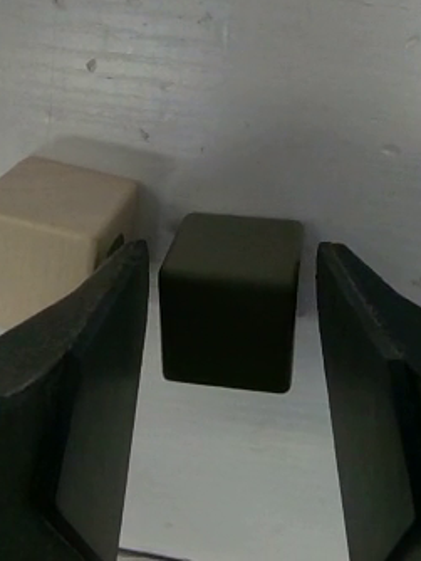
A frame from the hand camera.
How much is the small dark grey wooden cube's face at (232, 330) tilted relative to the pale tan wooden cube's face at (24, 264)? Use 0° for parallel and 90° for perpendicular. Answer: 2°.
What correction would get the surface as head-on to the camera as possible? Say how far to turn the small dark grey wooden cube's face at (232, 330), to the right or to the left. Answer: Turn it 8° right.
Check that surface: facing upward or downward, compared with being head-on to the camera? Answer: Down.
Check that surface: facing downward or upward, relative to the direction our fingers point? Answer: Up.
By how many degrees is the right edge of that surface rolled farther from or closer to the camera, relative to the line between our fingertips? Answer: 6° closer.
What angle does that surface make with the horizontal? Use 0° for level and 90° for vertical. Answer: 3°.
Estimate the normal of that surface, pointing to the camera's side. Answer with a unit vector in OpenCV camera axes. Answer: [-0.15, 0.51, -0.85]
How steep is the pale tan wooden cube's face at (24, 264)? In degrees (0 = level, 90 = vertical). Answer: 1°.
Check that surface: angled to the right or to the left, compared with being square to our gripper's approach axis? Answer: Left.
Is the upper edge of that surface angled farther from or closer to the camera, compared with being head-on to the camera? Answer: Closer.
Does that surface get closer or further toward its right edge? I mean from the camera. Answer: Closer.
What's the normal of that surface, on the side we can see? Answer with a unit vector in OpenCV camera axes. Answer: [-0.18, 0.51, -0.84]
